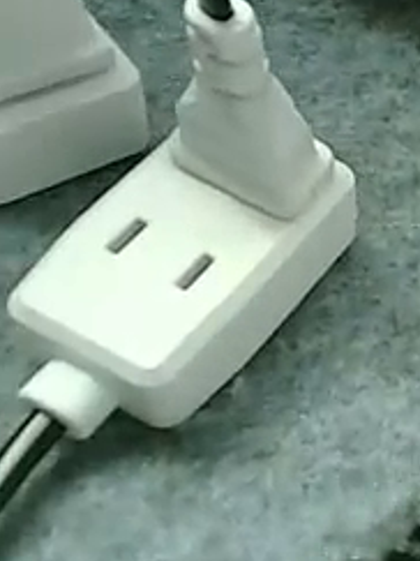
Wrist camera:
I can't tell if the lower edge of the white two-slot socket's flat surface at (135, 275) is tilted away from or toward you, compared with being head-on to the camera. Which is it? Toward.
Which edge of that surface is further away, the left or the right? Left.
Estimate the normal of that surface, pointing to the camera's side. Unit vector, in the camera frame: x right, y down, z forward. (-0.17, -0.42, -0.89)
